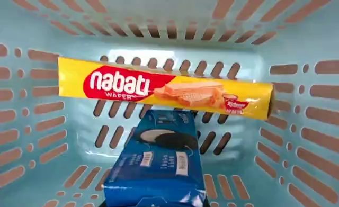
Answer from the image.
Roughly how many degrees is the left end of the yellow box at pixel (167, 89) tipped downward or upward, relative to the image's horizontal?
8° upward.
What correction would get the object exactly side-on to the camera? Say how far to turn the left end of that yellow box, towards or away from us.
Turn it 5° towards us.
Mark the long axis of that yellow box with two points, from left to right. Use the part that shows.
(58, 73) and (271, 104)
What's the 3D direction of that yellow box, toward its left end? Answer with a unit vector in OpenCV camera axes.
[-0.99, -0.14, 0.05]
